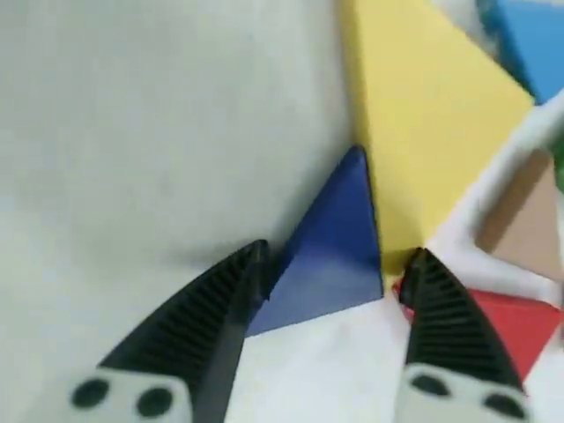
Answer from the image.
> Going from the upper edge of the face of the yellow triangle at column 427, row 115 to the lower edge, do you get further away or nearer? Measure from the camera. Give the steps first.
Normal (right, down, forward): x=0.16, y=0.35, z=-0.92
Result: further away
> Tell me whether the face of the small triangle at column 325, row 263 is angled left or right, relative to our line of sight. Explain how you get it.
Normal (right, down, forward): x=0.19, y=0.43, z=-0.88
Result: right
